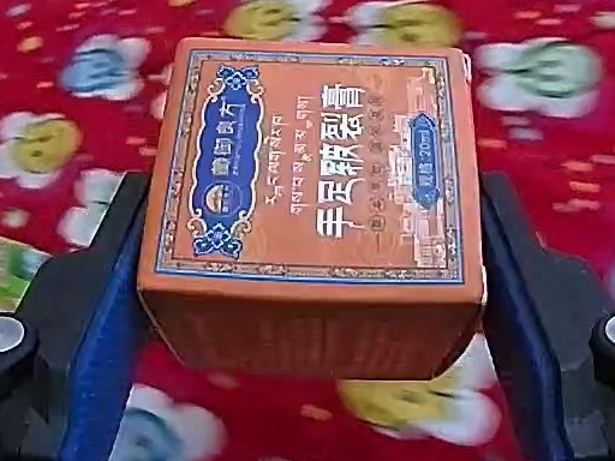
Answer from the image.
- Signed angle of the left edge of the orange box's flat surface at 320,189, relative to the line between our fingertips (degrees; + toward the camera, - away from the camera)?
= 1
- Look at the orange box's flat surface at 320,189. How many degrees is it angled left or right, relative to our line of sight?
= 1° right
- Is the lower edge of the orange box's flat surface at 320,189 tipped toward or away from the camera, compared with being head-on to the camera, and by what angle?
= 27° toward
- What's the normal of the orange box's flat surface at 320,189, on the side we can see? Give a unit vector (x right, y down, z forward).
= (0.00, -0.40, -0.92)
